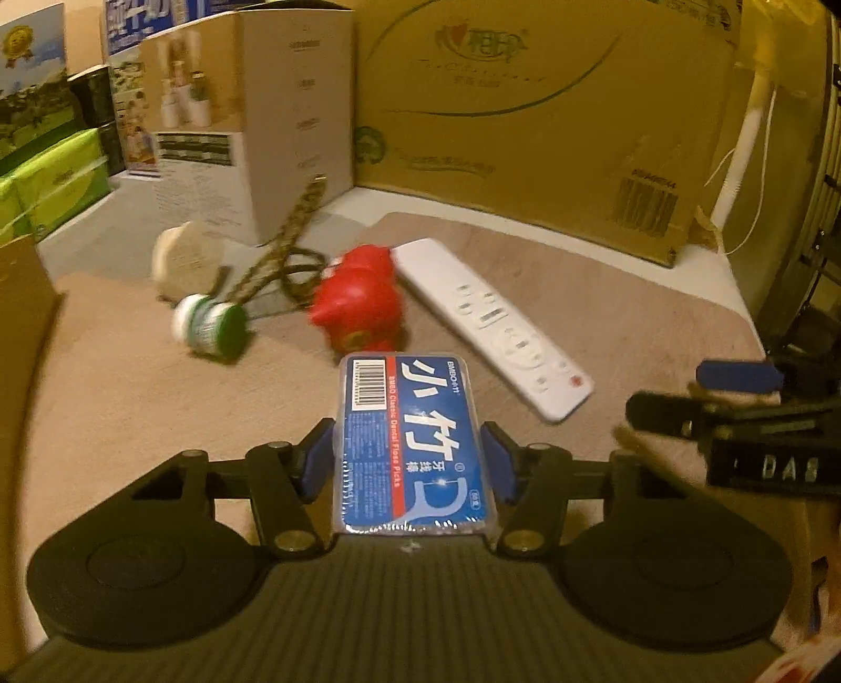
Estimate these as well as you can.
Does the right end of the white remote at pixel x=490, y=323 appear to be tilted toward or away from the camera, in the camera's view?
Toward the camera.
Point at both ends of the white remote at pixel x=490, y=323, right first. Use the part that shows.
x=576, y=408 and x=400, y=241
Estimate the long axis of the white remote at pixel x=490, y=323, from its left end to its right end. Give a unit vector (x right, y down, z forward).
[0.61, 0.66, -0.44]
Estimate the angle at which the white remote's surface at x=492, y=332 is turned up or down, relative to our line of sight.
42° up.
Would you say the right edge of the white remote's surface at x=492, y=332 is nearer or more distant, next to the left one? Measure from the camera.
More distant.
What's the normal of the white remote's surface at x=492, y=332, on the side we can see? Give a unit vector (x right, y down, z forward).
[0.14, -0.63, -0.76]
